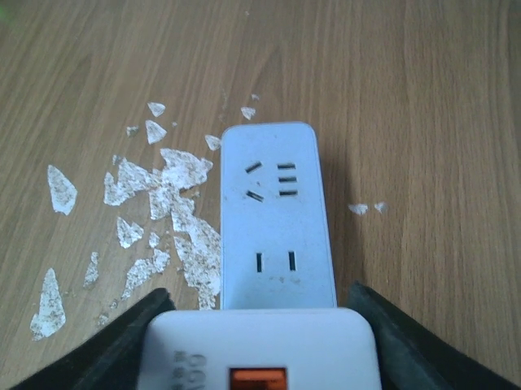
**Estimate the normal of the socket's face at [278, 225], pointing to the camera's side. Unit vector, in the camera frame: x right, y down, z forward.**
x=-0.11, y=-0.37, z=-0.92

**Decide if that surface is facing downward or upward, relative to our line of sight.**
Up

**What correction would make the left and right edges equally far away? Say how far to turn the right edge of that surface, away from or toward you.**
Turn it away from me by 4°

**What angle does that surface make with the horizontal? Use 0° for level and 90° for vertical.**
1°

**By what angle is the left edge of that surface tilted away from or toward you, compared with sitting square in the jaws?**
Away by 6°

